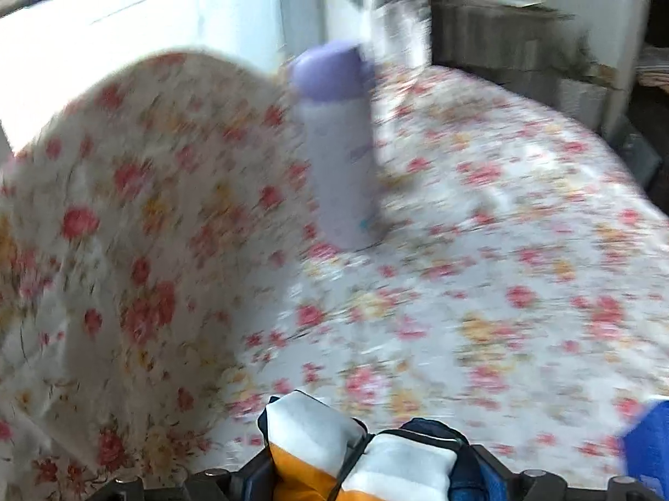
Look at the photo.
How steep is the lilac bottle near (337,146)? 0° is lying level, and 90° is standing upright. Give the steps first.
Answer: Ends: lower (351,250); upper (324,43)
Axis, upper to lower (right, down, forward): (0.14, 0.78, 0.61)
Up: (-0.12, -0.75, -0.65)
Result: 87°
